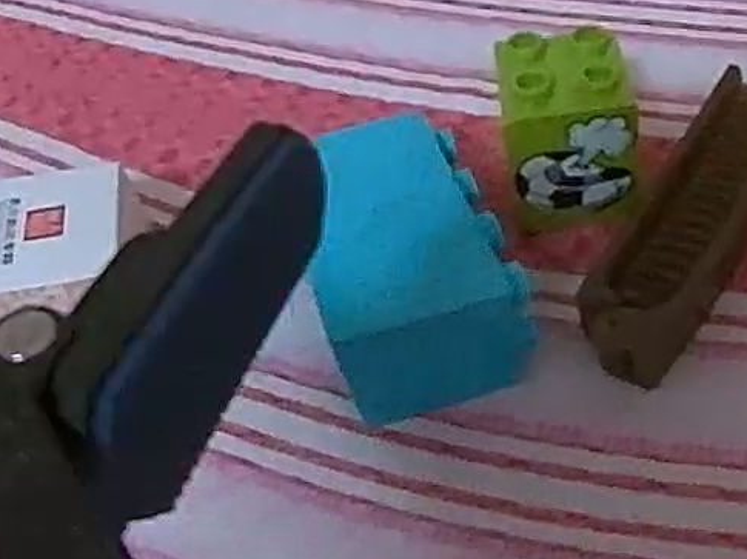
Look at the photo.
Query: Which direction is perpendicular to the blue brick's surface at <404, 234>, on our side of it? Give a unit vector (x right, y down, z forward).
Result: [-0.19, -0.64, -0.75]
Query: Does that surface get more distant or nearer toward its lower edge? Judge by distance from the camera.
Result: nearer
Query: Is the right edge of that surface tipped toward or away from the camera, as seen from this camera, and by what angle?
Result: toward the camera by 13°
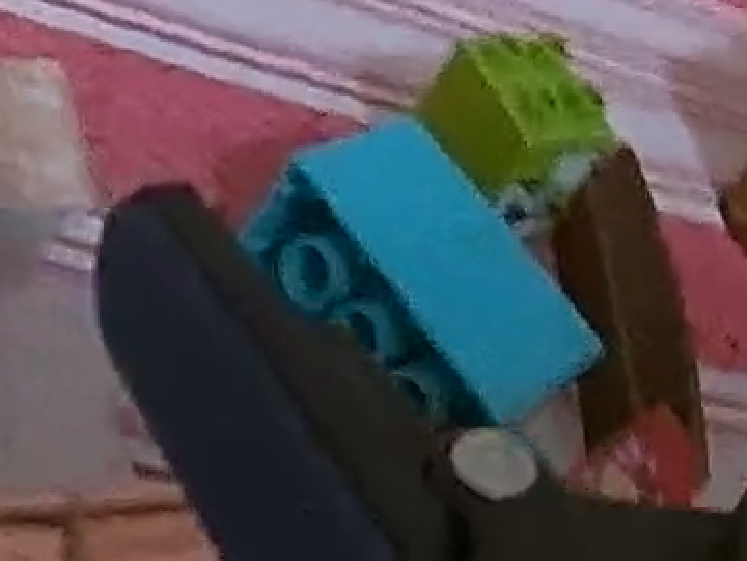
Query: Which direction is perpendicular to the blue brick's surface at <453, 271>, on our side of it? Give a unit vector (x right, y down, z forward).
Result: [0.51, -0.61, -0.61]
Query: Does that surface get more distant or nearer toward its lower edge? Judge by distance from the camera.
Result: nearer
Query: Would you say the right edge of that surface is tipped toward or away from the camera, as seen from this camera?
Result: away from the camera
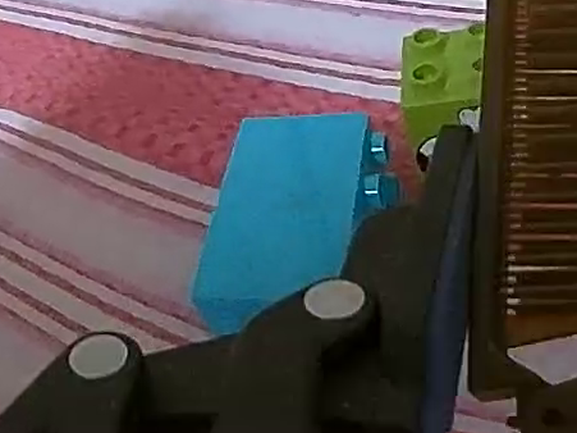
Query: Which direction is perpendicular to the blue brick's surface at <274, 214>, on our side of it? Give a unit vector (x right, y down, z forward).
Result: [-0.28, -0.64, -0.71]
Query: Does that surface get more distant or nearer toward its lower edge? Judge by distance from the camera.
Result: nearer
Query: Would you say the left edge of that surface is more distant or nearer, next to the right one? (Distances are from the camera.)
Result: more distant
